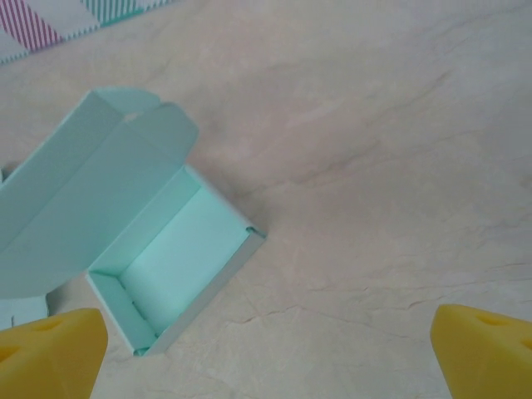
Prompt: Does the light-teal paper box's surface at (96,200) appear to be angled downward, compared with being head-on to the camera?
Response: yes

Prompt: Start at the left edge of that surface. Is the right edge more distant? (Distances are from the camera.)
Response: yes

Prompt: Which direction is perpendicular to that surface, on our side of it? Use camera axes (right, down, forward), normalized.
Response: [0.71, 0.65, -0.28]

